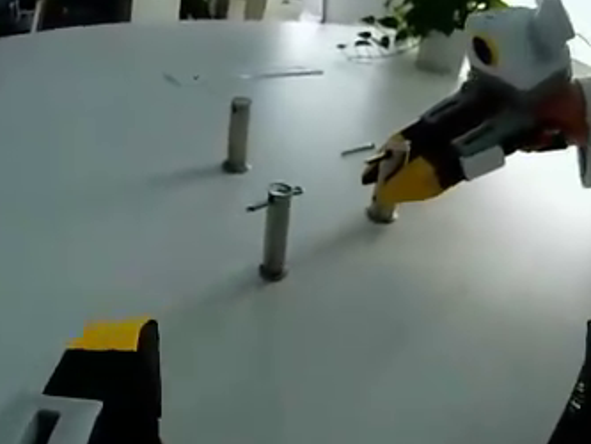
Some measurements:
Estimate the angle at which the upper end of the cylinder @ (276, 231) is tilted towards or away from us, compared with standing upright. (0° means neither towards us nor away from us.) 1° towards us
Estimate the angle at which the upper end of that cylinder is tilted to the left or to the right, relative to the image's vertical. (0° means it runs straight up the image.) 4° to the right
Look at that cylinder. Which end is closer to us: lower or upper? the upper end
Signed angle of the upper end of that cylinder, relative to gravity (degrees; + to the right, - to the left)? -1
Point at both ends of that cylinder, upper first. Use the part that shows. (280, 183) and (273, 280)
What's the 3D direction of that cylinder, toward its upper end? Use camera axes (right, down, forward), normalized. [0.10, -0.79, -0.61]
